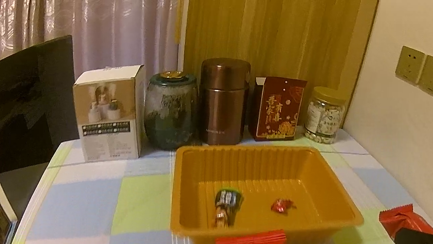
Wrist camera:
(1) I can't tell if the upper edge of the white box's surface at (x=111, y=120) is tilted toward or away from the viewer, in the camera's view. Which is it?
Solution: toward the viewer
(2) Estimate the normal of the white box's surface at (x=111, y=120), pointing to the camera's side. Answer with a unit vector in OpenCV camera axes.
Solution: [0.13, 0.40, -0.91]
